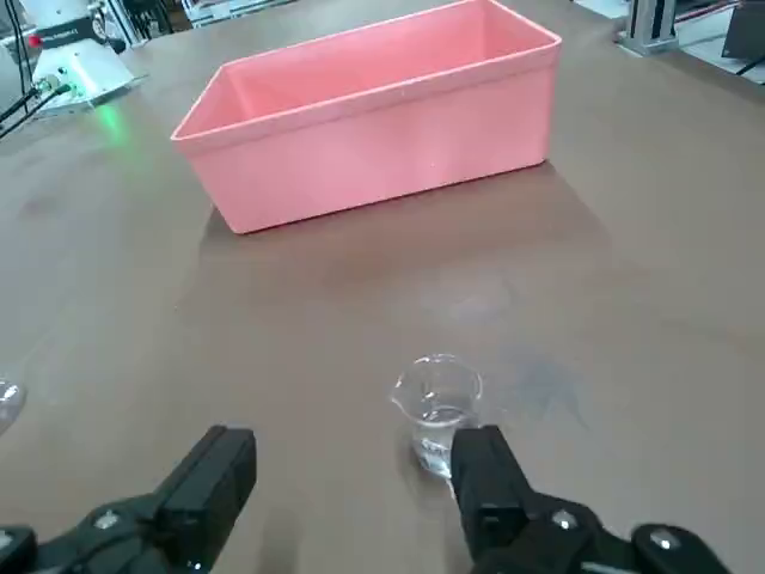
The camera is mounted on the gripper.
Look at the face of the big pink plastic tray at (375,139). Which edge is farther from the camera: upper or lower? the lower edge
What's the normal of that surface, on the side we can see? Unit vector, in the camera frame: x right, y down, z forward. (0.11, 0.70, -0.70)
